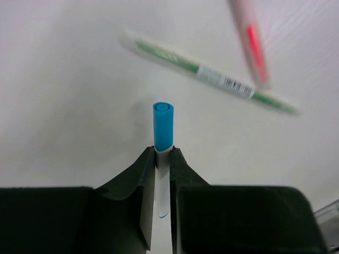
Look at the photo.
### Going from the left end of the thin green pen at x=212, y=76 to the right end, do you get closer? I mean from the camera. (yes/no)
no

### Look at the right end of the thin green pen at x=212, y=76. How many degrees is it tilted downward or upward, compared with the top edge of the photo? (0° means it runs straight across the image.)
24° down

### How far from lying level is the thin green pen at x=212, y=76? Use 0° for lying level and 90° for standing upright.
0°

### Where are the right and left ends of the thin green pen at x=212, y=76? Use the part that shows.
x=295, y=113 and x=133, y=41

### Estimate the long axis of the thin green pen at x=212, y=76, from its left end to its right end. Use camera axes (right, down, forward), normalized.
[0.91, 0.31, 0.27]

